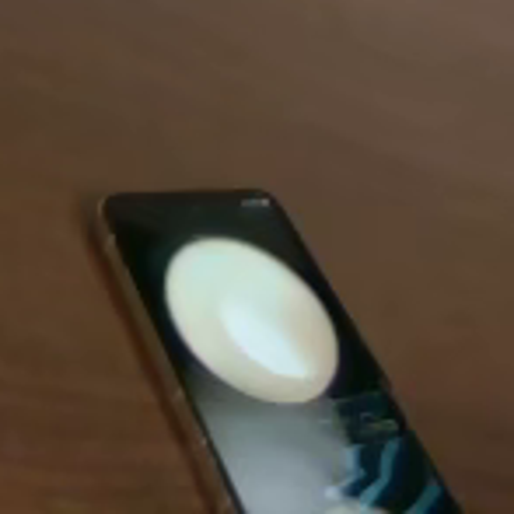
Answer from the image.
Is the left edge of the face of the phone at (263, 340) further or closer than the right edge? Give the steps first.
Normal (right, down, forward): (0.45, -0.62, -0.64)
Result: closer
